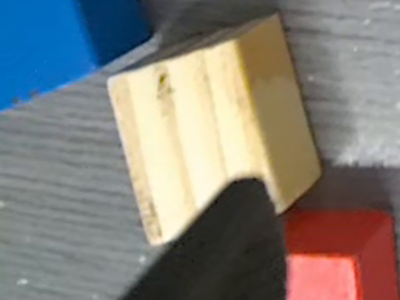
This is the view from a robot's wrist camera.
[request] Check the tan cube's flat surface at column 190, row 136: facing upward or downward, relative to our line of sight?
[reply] Downward
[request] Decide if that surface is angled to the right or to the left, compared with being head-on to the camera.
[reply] To the left
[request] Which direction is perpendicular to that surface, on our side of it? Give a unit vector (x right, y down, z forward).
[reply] x=-0.58, y=0.39, z=-0.71
